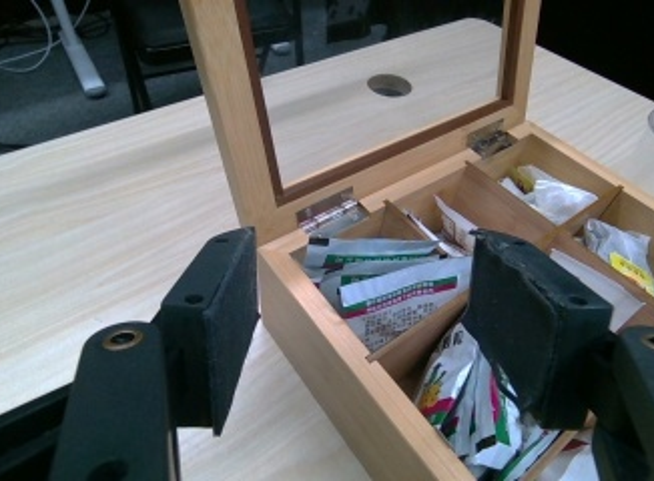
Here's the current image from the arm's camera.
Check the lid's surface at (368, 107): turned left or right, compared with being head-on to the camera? right
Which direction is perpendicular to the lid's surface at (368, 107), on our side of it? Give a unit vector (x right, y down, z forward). (0.57, 0.30, -0.76)
